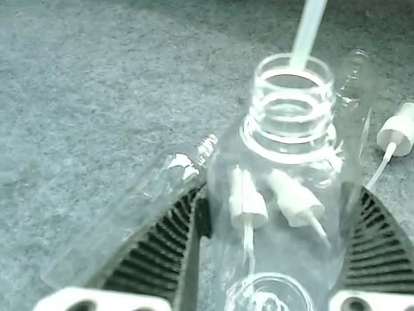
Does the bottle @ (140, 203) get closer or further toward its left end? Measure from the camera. closer
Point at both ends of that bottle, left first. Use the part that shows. (52, 289) and (212, 133)
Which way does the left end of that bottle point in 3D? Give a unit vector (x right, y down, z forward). [-0.64, 0.66, -0.39]
